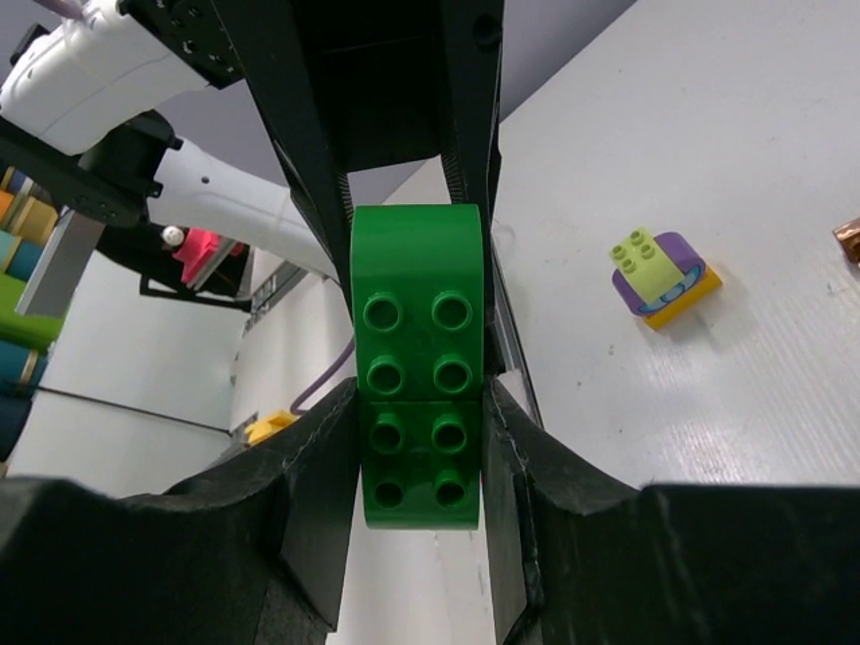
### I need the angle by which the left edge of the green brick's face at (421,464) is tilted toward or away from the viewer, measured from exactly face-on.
Away from the viewer by 1°.

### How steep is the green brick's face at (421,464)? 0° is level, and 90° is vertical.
60°.

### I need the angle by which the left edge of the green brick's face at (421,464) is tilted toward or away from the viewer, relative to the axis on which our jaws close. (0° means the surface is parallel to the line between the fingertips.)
Toward the viewer by 2°.

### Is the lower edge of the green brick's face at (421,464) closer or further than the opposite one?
Further.

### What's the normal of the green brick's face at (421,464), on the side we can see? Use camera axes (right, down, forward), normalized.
(0.00, 0.23, -0.97)

